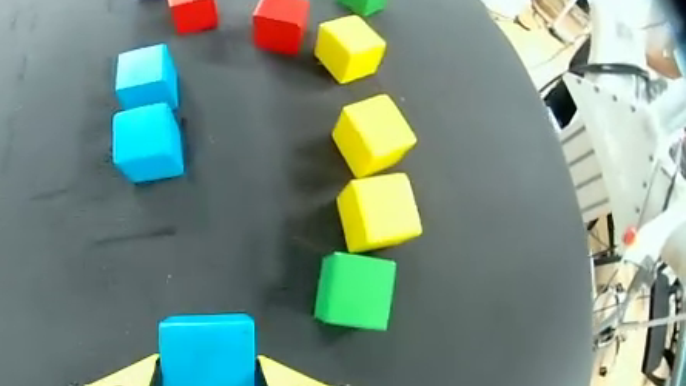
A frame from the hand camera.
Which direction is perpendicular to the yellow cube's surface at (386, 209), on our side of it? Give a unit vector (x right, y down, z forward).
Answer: [0.25, -0.31, -0.92]
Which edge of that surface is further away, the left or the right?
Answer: the right edge
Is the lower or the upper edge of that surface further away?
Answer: the upper edge
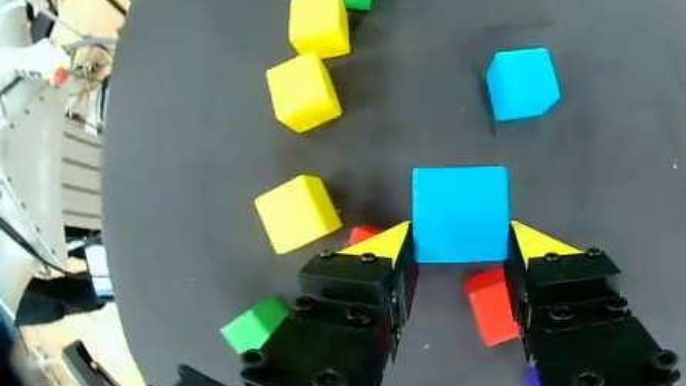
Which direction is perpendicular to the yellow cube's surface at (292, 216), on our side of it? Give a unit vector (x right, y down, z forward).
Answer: [-0.24, -0.04, -0.97]
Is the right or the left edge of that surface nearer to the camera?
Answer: the right edge
